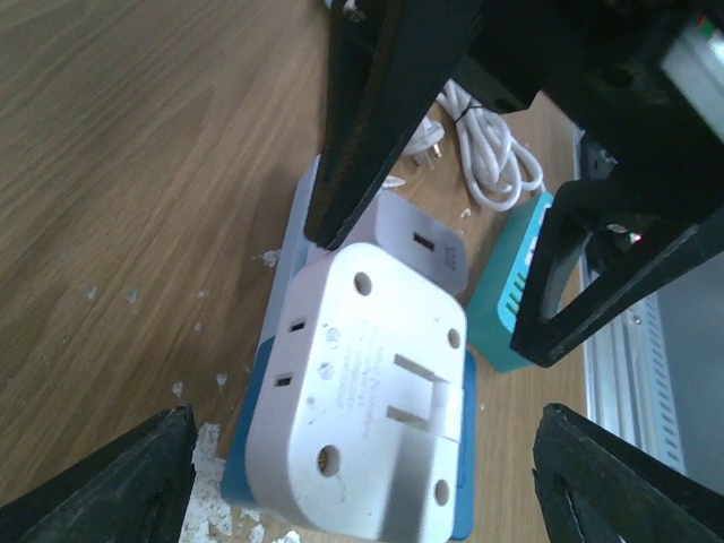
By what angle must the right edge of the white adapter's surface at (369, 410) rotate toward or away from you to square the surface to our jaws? turn it toward me by 43 degrees
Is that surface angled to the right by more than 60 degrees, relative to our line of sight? nope
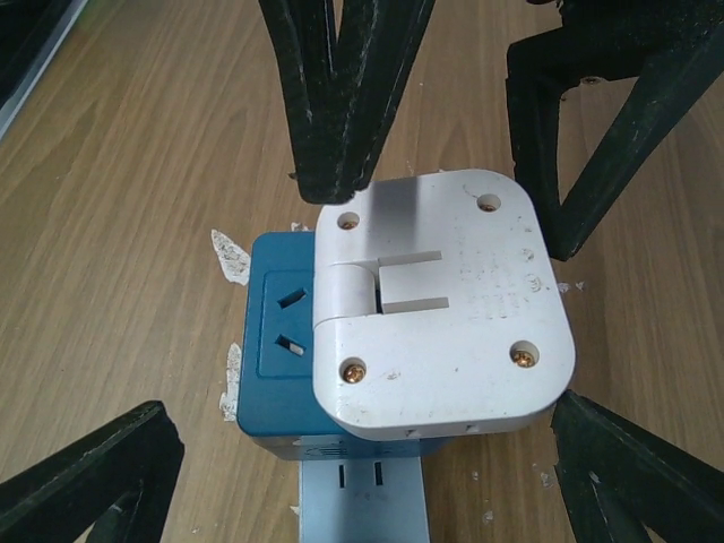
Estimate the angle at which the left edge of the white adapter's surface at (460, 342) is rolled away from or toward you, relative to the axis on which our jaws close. away by 9 degrees
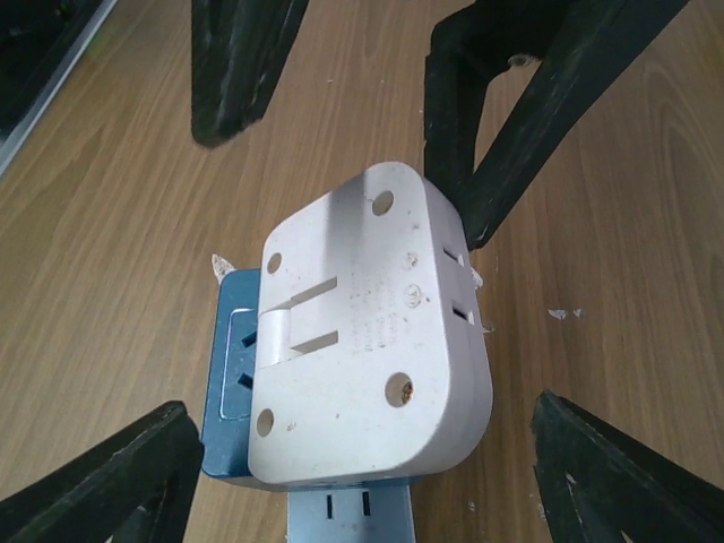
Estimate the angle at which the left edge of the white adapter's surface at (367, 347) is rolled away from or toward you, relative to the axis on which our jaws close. away by 39 degrees
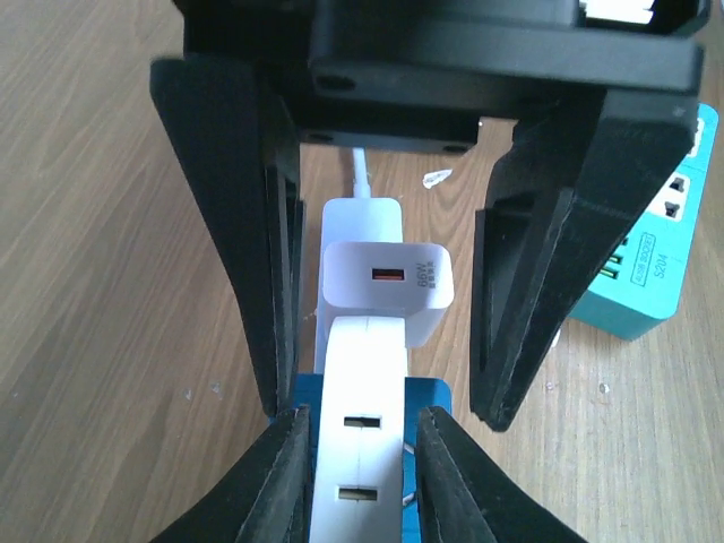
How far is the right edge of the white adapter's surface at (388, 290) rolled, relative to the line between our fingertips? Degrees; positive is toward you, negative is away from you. -3
